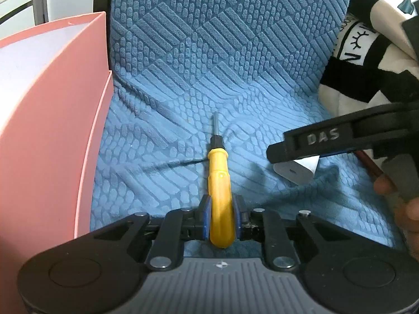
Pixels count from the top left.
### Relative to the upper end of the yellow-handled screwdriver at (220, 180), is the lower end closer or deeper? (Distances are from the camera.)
Closer.

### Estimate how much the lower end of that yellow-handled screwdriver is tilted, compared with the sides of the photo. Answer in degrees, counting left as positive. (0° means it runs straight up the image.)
-4

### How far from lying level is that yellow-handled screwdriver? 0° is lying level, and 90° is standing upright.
10 degrees.

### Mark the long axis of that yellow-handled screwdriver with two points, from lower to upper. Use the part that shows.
(225, 247) and (215, 112)

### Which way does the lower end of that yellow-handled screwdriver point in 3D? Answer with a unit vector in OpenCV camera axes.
x=0.01, y=0.65, z=-0.76

